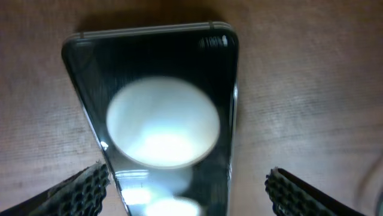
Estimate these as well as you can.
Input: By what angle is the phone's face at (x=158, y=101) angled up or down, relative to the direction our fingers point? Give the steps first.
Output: Normal (right, down, forward): [0.04, 0.48, -0.88]
Fingers: [0.01, -0.44, 0.90]
Result: down by 2 deg
